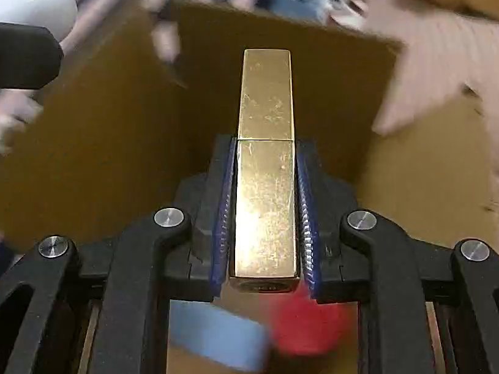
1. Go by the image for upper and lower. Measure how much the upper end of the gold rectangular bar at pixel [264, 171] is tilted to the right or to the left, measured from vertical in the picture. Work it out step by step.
Ends: upper [264, 49]; lower [263, 291]
Result: 0 deg
